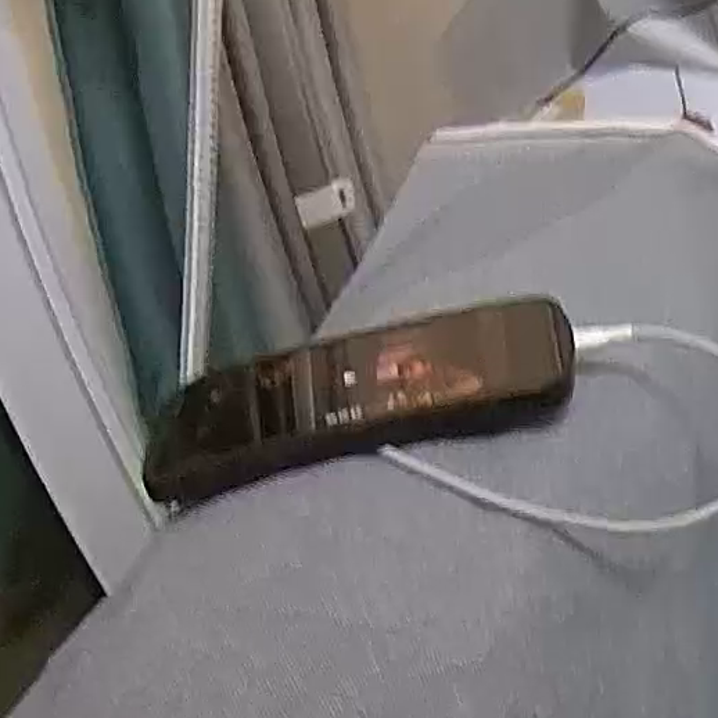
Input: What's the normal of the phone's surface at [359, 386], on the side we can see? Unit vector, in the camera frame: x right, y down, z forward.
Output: [-0.23, -0.85, -0.47]
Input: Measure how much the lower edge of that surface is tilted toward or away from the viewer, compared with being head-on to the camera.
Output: Toward by 60 degrees
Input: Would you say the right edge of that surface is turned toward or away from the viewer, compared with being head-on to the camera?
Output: Toward
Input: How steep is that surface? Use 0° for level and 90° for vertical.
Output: 9 degrees
